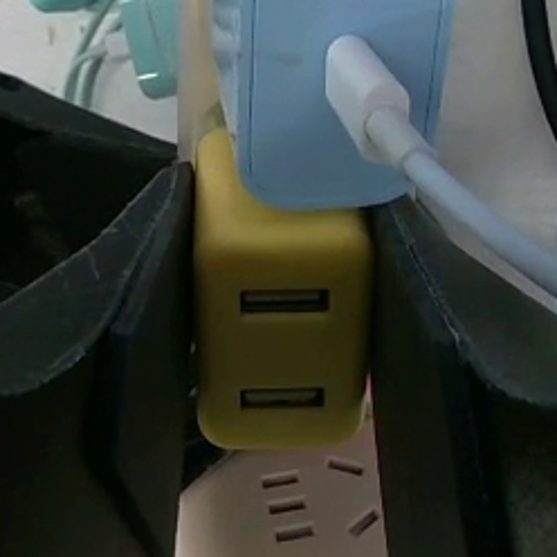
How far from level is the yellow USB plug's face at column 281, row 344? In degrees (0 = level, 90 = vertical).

29 degrees

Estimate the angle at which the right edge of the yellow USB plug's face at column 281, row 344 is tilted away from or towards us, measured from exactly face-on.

0 degrees

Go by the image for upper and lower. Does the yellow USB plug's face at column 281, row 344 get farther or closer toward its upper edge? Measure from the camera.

closer

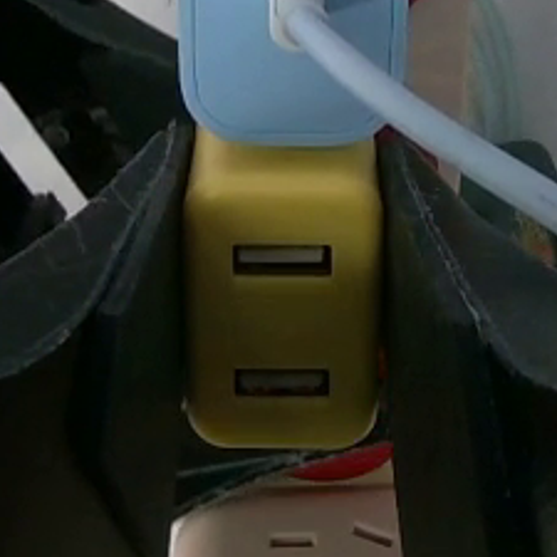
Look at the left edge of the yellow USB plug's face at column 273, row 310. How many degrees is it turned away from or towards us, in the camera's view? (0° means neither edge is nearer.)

away by 4 degrees

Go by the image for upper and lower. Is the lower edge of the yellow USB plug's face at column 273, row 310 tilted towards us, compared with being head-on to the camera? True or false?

false

